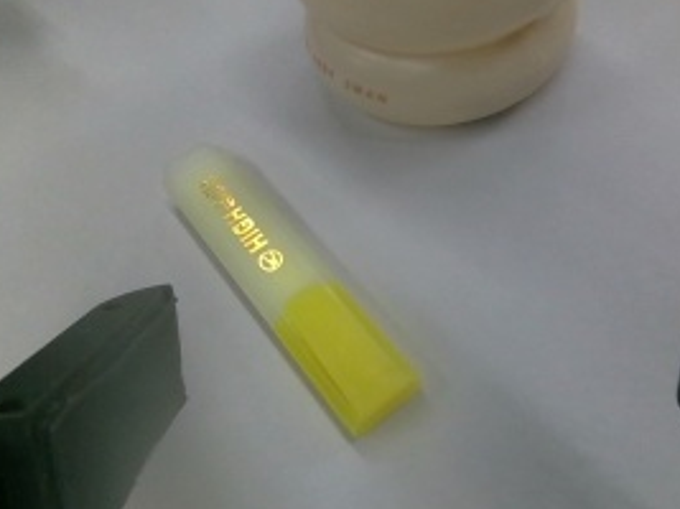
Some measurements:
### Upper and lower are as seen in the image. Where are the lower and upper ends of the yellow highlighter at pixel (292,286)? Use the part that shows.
(392,413) and (189,154)

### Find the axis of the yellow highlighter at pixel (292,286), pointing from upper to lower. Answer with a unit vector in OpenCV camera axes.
(0.56, 0.63, -0.54)

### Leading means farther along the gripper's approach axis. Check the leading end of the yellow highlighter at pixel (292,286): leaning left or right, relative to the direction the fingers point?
Left

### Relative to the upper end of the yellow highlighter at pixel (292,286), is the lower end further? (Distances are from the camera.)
Nope

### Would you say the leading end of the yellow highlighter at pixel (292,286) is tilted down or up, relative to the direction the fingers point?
Up

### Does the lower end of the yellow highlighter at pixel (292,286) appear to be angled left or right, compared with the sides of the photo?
Right

